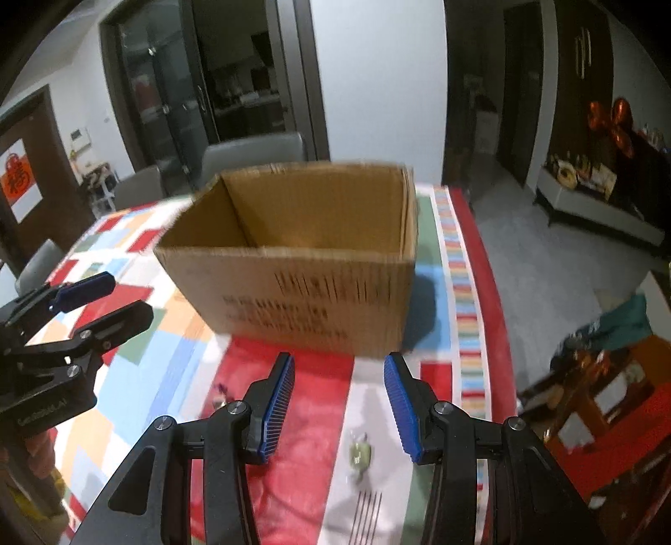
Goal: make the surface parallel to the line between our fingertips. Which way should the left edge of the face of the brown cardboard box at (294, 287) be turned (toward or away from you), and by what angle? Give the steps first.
Normal (right, down, forward): x=-0.21, y=0.73, z=-0.65
Line between the fingertips: x=1.00, y=0.00, z=-0.01
Result: Turn it 11 degrees toward me

